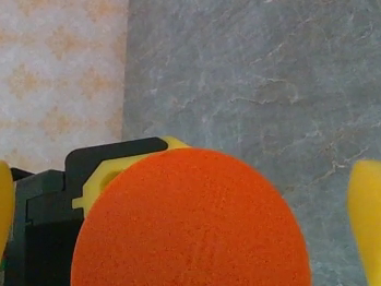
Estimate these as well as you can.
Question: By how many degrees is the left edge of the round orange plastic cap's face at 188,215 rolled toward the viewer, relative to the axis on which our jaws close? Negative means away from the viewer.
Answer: 5

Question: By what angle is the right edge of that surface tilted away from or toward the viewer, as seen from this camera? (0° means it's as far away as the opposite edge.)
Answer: Away from the viewer by 6 degrees.

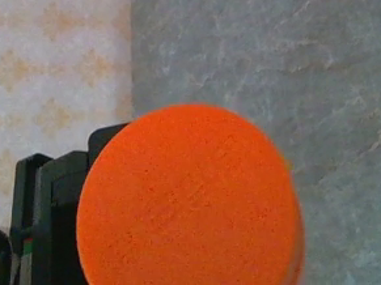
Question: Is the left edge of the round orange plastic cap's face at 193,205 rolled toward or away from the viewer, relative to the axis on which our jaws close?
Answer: Away from the viewer.

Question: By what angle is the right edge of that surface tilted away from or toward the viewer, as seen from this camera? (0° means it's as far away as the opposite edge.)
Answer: Toward the viewer by 9 degrees.

